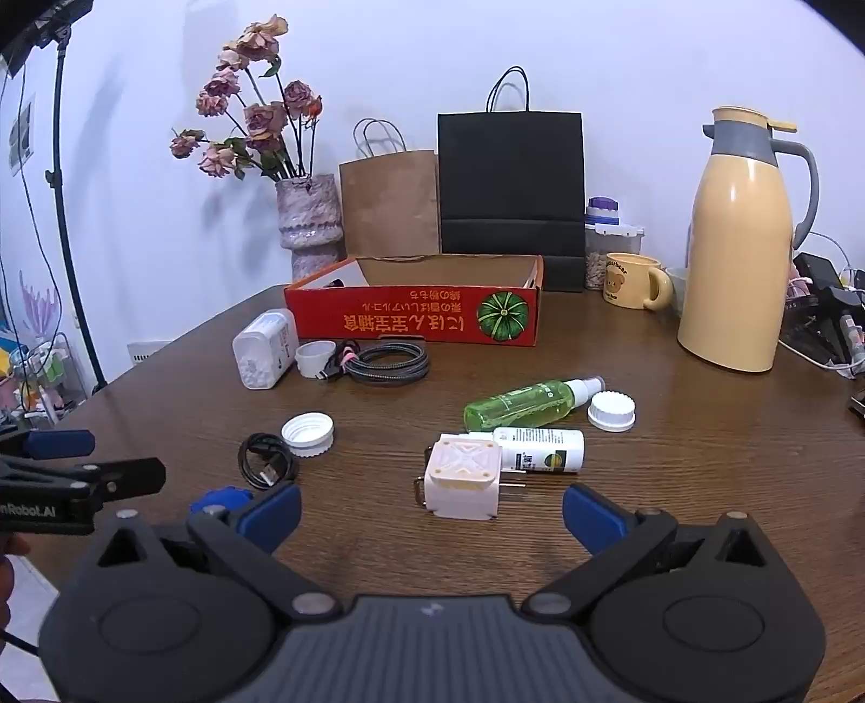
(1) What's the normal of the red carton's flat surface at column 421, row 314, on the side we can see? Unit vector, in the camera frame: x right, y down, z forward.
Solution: [-0.25, 0.42, -0.87]
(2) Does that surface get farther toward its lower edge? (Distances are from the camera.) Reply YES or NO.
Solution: YES
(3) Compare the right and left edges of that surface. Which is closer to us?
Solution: The right edge.
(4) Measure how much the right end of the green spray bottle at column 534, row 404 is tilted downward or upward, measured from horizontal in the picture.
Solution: 15 deg upward.
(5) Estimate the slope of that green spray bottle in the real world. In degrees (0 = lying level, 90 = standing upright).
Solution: 3 deg.
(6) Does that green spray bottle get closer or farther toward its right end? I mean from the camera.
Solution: Farther.
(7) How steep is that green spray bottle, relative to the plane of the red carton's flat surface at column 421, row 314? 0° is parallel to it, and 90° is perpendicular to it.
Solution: 37 deg.
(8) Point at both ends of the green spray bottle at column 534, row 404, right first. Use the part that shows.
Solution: column 604, row 385 and column 464, row 422
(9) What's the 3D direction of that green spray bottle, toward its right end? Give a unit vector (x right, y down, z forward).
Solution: [0.92, -0.16, 0.35]
